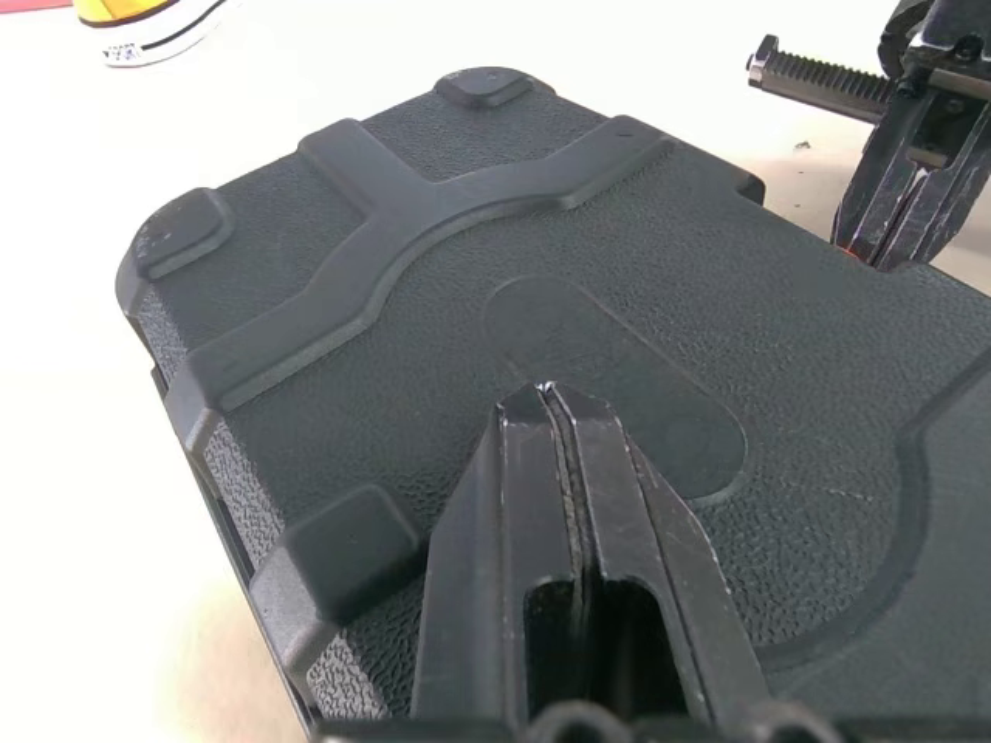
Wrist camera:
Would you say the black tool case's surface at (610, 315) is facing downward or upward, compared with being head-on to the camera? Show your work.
Normal (right, down, forward): x=-0.07, y=-0.63, z=-0.78
Result: up
